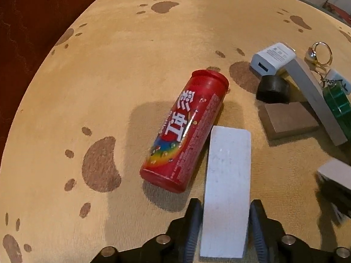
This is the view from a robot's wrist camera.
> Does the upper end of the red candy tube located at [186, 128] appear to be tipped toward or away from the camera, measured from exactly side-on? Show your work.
Ends: upper [214, 70]; lower [162, 188]
Axis, lower to upper (right, down, forward): [0.39, -0.85, 0.36]
Result: away from the camera
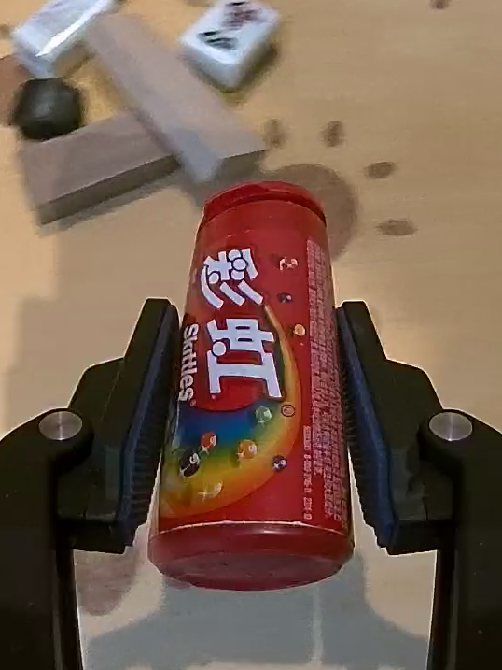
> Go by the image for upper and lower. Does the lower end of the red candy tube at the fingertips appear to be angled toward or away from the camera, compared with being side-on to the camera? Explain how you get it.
Ends: lower [248, 590]; upper [268, 182]
Axis, upper to lower (right, down, forward): [-0.05, 0.82, -0.57]
Result: toward the camera
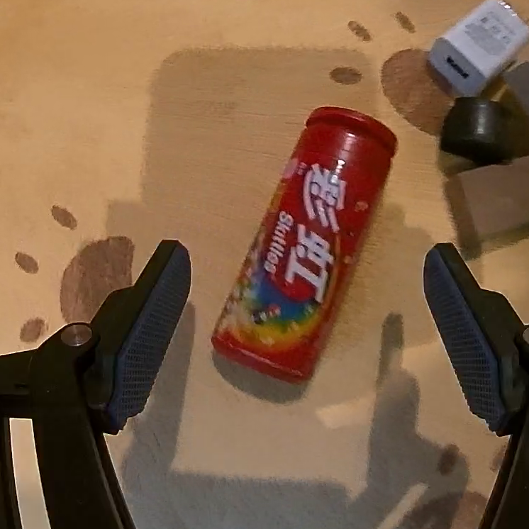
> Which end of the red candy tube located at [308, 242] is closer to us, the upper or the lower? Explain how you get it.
Ends: lower [254, 369]; upper [359, 113]
Axis, upper to lower (right, down, forward): [-0.39, 0.91, -0.11]
Result: the lower end
